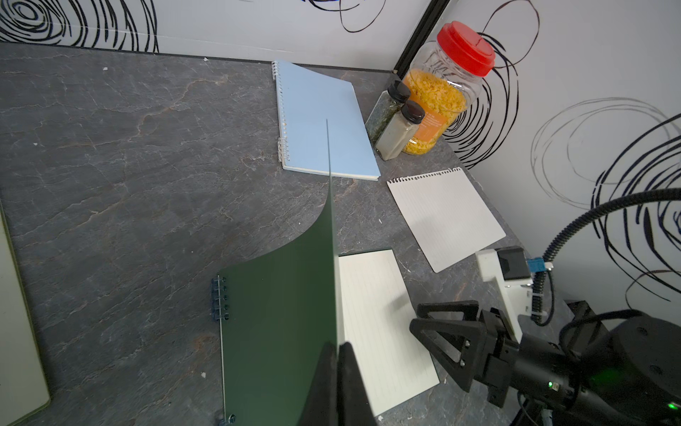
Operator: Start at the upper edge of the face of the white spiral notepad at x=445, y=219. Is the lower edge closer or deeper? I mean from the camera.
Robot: Closer.
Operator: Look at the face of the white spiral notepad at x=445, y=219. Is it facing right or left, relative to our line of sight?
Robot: Right.
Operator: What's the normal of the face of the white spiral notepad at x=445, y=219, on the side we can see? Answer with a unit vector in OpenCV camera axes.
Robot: x=0.37, y=-0.49, z=-0.79
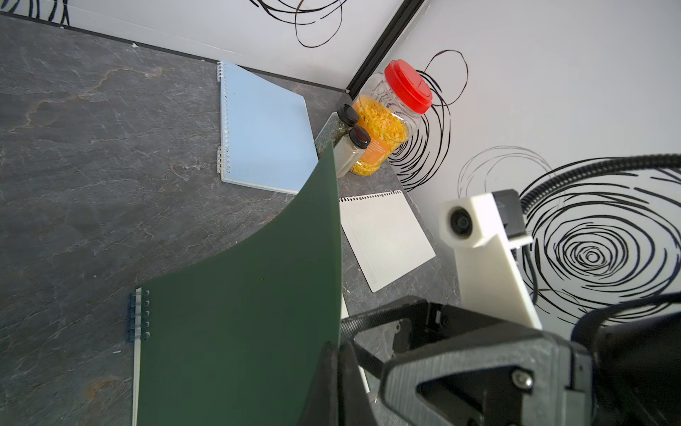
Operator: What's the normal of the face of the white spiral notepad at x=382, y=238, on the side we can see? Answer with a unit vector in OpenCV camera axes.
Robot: x=0.56, y=-0.48, z=-0.68
